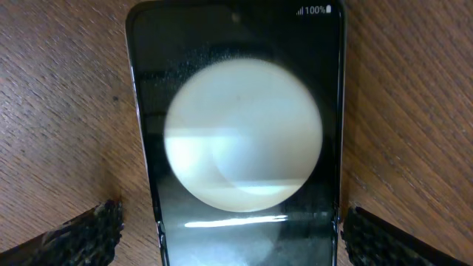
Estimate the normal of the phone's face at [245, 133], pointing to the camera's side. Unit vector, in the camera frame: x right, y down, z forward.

x=0.02, y=0.18, z=-0.98

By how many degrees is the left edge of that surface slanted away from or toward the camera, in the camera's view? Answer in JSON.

{"direction": "toward", "degrees": 4}

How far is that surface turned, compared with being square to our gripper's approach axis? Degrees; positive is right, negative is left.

2

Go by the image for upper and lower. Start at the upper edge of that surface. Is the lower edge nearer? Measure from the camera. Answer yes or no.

no

